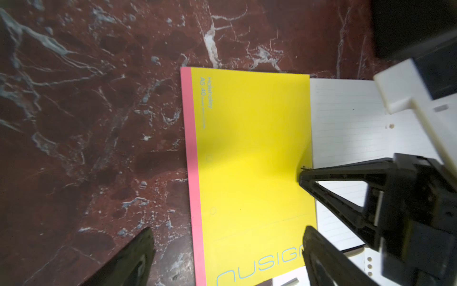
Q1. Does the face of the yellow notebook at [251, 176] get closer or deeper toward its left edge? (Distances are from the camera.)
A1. Closer

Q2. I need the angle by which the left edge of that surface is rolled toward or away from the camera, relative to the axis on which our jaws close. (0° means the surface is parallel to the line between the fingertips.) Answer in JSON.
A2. {"direction": "toward", "degrees": 18}

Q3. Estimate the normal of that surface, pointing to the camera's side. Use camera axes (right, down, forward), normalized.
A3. (0.32, -0.01, -0.95)

